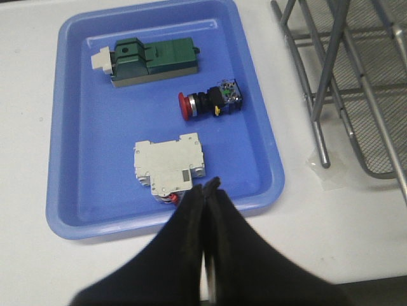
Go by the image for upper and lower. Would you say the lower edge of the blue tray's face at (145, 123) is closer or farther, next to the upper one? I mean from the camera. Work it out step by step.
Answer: Normal (right, down, forward): (-0.04, -0.38, -0.92)
Result: closer
